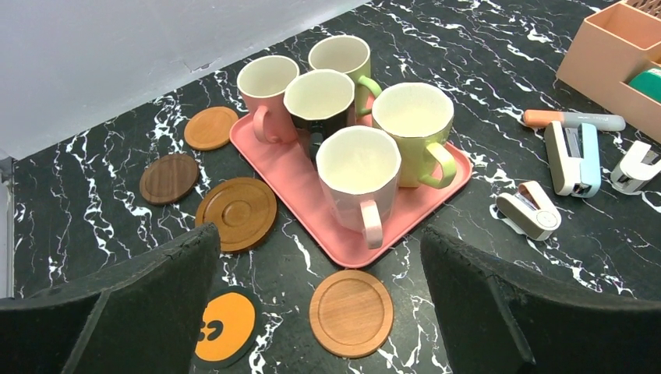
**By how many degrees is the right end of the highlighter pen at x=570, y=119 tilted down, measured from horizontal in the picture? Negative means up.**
3

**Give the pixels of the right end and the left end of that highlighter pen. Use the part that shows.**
x=626, y=121 and x=523, y=117

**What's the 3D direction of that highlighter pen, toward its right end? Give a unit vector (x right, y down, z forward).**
x=0.98, y=0.08, z=-0.16

